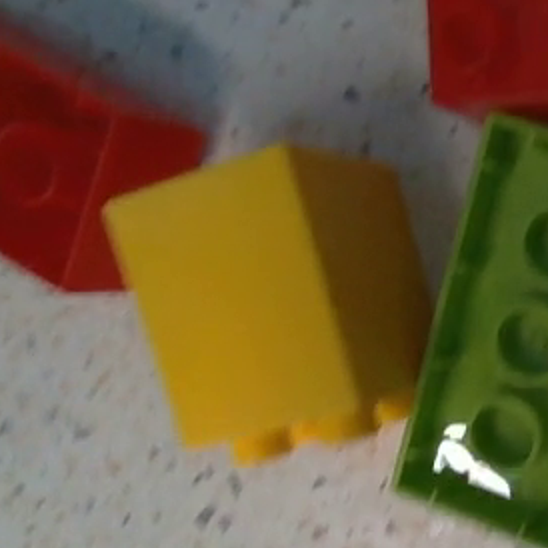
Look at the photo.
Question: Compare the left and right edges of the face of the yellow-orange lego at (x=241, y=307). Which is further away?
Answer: left

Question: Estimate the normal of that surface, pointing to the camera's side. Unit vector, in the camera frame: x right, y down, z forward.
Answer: [-0.57, 0.03, -0.82]

